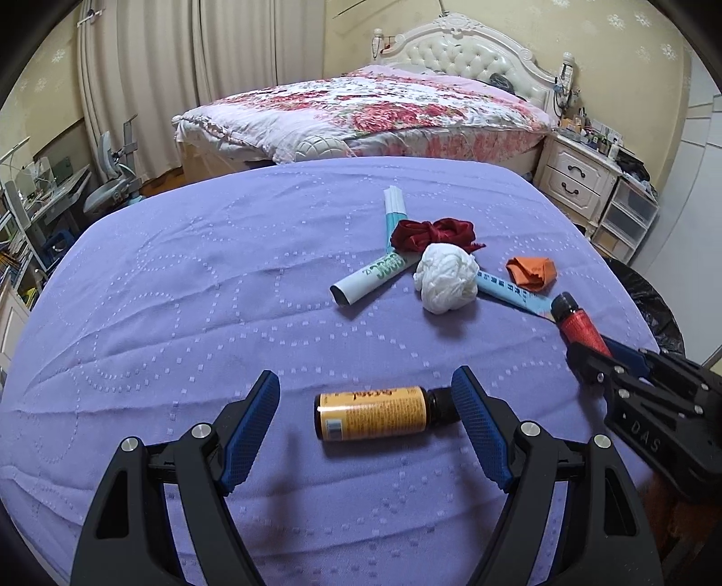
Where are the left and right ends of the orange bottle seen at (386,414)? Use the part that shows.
(314,419) and (458,404)
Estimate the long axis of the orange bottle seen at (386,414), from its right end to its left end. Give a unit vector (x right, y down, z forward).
[-0.99, 0.04, -0.10]
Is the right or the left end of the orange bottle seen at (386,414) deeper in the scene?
The right end
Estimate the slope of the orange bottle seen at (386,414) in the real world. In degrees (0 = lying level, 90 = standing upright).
3°
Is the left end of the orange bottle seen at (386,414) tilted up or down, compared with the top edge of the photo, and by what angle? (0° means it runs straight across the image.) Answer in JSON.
{"direction": "down", "degrees": 6}
